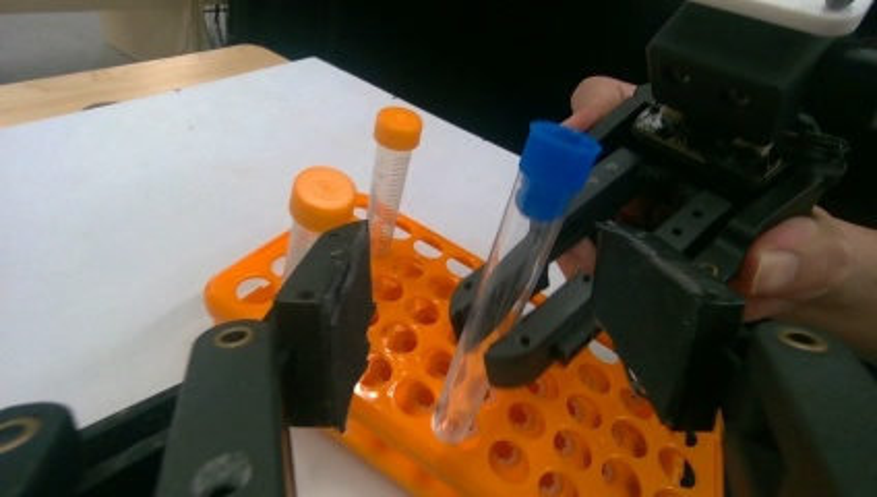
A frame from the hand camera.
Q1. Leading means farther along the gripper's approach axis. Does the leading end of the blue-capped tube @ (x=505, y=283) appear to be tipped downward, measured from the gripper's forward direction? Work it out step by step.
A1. Ends: lower (x=441, y=440); upper (x=568, y=128)
Axis, upper to lower (right, down, forward): (-0.22, 0.80, 0.56)
Fingers: (0.00, -0.32, 0.95)
Result: yes

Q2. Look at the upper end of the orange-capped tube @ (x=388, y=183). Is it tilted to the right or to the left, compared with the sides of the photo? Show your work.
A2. Ends: upper (x=401, y=107); lower (x=376, y=256)
Result: right

